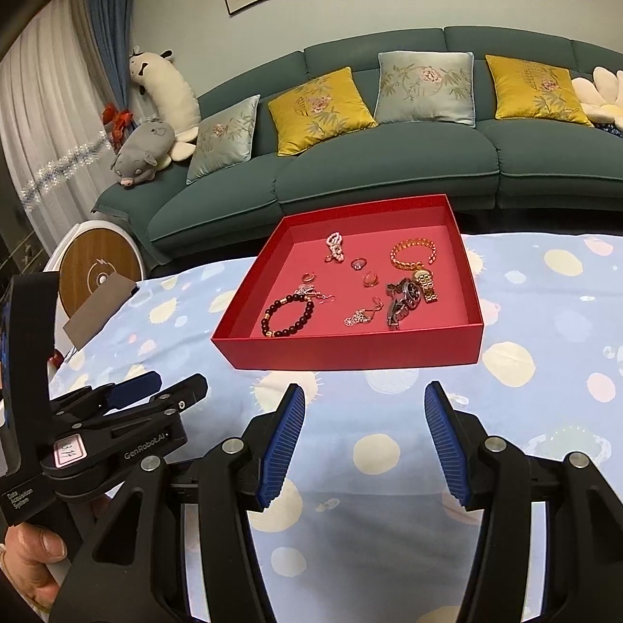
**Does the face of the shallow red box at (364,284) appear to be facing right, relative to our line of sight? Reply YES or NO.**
NO

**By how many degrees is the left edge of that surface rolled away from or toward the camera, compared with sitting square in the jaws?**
Away by 12 deg

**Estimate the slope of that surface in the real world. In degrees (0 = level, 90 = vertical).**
0 deg

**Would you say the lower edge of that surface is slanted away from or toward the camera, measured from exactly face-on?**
Toward

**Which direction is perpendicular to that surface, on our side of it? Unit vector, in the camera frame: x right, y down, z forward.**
x=-0.32, y=-0.70, z=-0.64

